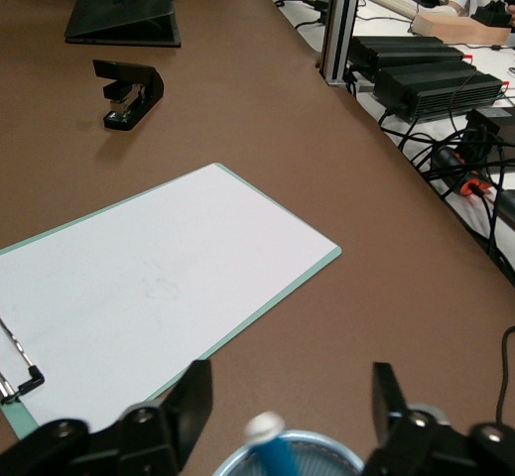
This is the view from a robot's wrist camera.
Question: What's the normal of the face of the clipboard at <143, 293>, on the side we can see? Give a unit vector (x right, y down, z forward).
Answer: x=0.03, y=-0.72, z=-0.69

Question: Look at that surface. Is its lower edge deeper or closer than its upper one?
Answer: Closer

